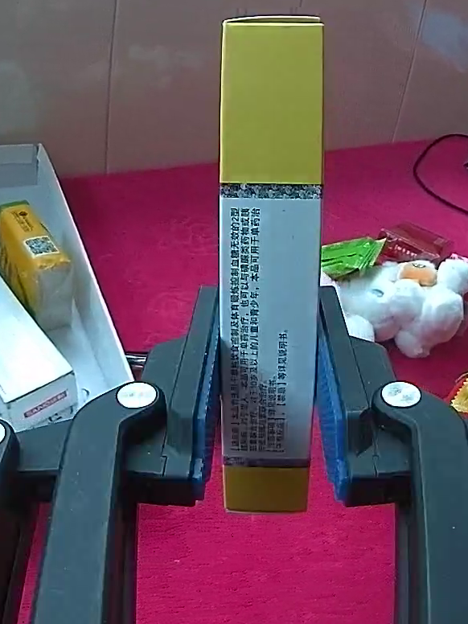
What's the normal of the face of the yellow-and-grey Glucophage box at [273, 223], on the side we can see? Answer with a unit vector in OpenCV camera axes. x=-0.10, y=0.30, z=-0.95
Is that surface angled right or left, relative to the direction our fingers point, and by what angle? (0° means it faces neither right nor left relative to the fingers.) Left by 3 deg
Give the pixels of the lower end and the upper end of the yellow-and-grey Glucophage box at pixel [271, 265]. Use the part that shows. [262, 512] and [278, 16]
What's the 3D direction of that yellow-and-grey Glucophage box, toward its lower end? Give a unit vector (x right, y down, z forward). x=-0.02, y=0.95, z=0.30
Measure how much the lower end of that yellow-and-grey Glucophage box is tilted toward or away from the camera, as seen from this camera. Away by 16 deg
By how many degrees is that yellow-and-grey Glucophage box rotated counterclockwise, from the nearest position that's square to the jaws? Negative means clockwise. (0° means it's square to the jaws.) -1
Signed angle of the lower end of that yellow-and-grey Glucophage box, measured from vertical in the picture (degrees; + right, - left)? -2
